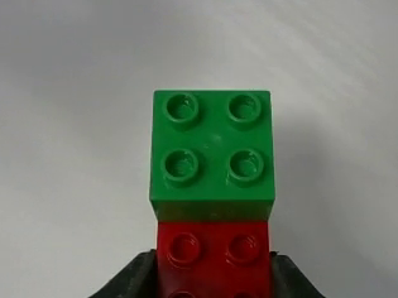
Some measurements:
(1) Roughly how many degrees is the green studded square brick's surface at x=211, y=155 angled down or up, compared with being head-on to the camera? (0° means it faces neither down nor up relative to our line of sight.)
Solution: 24 degrees up.
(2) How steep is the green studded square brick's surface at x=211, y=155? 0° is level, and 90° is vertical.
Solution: 26 degrees.
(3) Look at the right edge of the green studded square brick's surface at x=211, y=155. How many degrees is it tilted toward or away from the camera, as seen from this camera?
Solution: 1 degree toward.
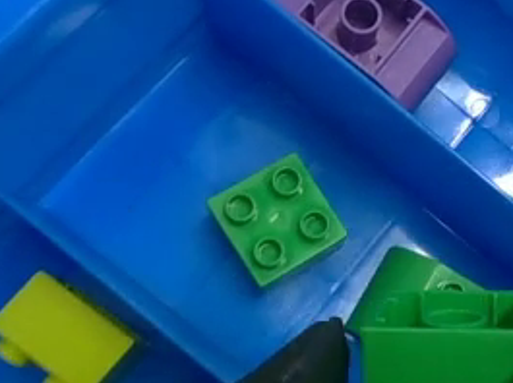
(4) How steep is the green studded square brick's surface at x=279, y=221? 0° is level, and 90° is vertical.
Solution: 1 degree.
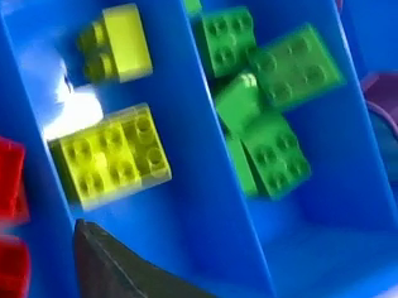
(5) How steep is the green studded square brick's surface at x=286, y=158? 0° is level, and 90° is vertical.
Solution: 3 degrees.
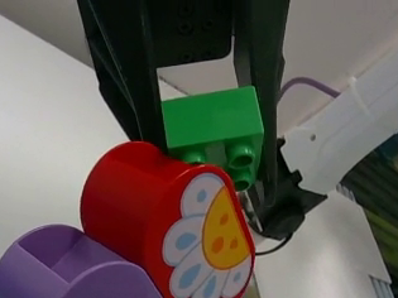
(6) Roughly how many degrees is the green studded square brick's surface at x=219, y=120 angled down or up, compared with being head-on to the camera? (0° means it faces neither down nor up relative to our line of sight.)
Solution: 34 degrees up.
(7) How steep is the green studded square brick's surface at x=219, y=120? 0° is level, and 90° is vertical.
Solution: 50 degrees.
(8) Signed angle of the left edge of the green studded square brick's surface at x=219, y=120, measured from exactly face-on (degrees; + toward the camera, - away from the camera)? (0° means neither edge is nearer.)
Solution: -1
